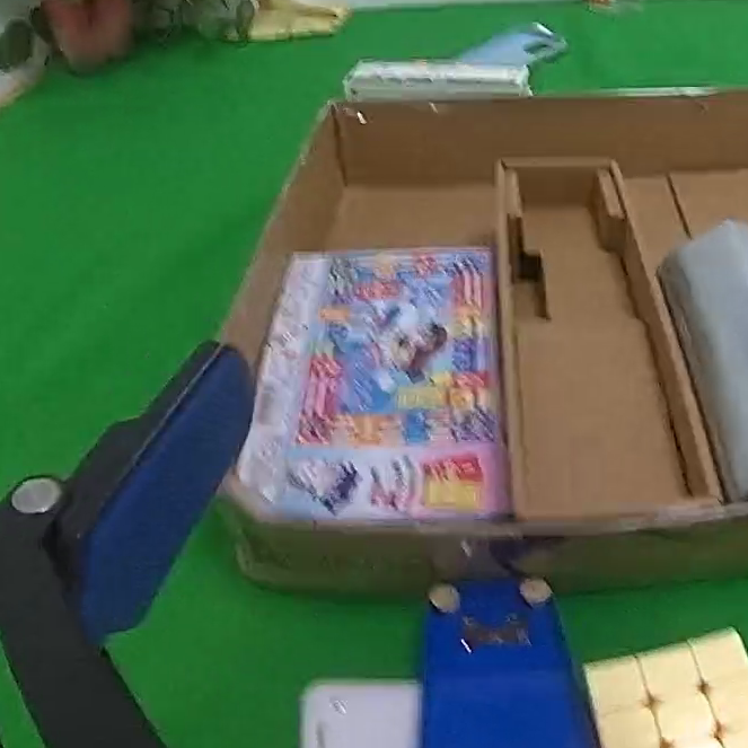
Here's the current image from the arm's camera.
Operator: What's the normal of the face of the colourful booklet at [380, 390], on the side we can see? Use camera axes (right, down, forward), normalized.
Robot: x=-0.17, y=-0.67, z=-0.73
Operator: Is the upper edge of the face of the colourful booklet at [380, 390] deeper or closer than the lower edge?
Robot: Deeper.
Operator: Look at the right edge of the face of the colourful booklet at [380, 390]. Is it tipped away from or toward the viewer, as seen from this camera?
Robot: Toward.
